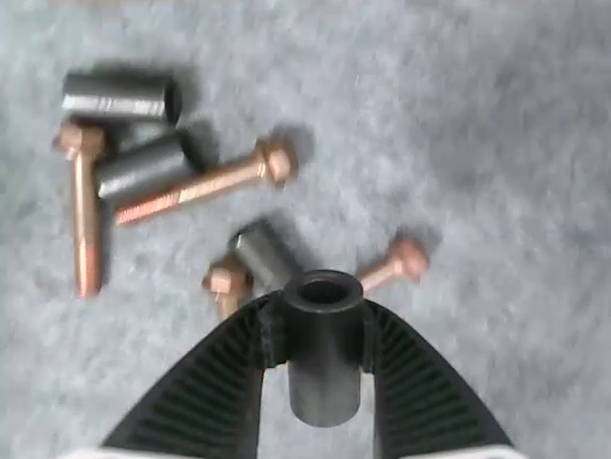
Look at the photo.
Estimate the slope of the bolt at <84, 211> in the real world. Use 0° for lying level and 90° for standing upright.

8 degrees

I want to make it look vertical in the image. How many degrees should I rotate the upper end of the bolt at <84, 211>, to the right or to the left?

turn it 4 degrees right

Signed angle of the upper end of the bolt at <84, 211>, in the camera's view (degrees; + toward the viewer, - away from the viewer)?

29

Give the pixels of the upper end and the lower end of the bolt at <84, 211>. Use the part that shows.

<78, 122> and <90, 297>

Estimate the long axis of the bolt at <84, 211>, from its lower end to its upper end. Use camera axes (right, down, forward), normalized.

x=0.16, y=-0.86, z=-0.49

